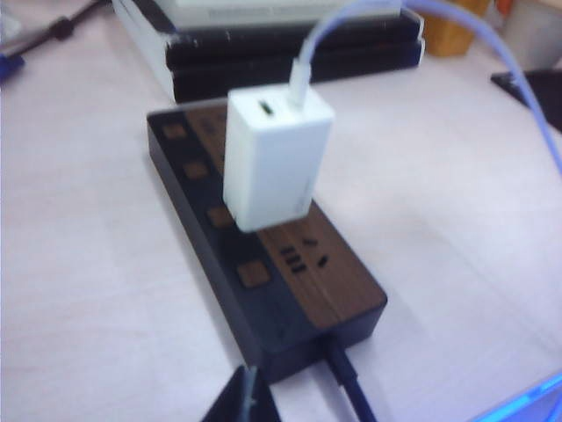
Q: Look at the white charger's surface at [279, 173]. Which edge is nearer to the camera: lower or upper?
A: Upper
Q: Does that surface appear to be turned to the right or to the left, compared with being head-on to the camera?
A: Right
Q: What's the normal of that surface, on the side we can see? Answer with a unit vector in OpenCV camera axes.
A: x=0.38, y=0.69, z=-0.61
